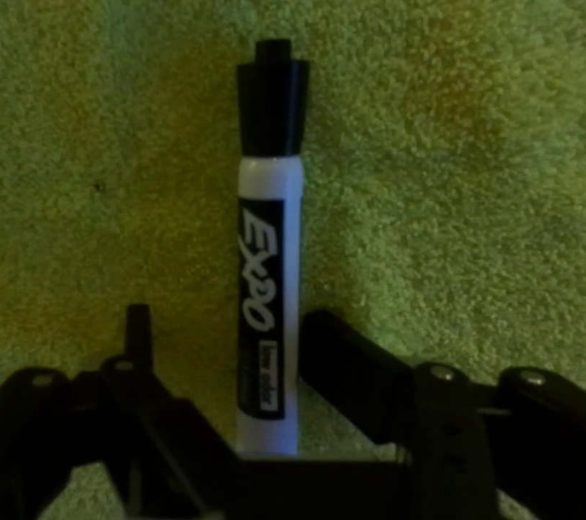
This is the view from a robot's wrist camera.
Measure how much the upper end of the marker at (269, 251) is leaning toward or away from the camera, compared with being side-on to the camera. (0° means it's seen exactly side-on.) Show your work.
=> Ends: upper (274, 39); lower (264, 459)
Axis, lower to upper (right, down, forward): [0.03, -0.97, -0.24]
Result: toward by 15°
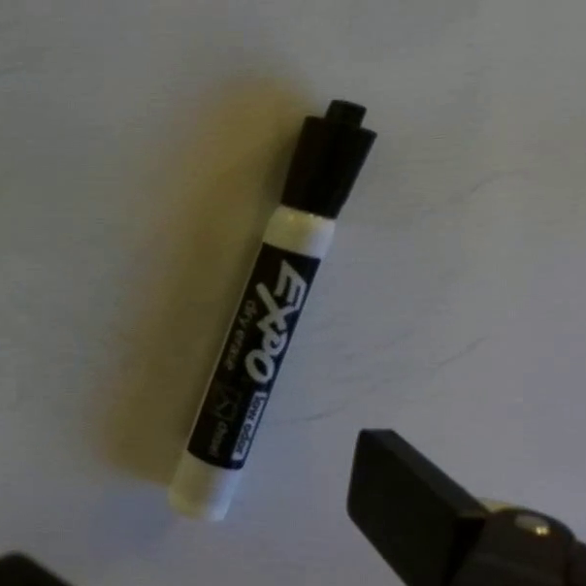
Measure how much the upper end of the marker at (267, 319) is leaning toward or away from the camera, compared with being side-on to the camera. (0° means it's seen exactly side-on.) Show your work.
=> Ends: upper (349, 102); lower (193, 517)
Axis, lower to upper (right, down, forward): [0.32, -0.94, -0.13]
Result: toward by 11°
